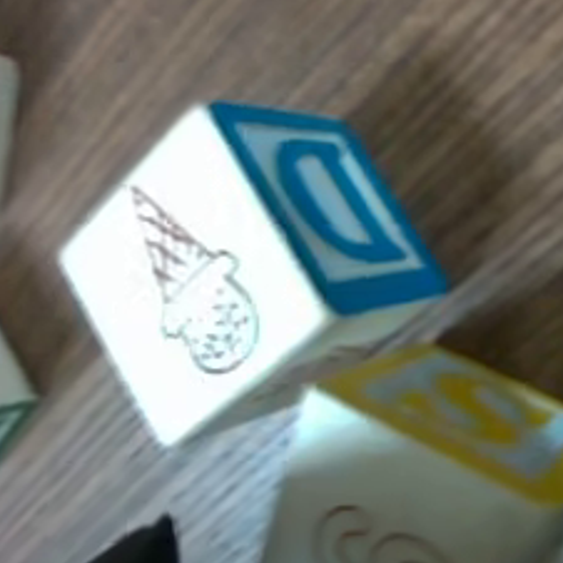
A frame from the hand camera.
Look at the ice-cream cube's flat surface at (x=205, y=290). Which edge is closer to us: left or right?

The right edge.

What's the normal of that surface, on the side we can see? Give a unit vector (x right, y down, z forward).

(-0.59, 0.12, -0.80)

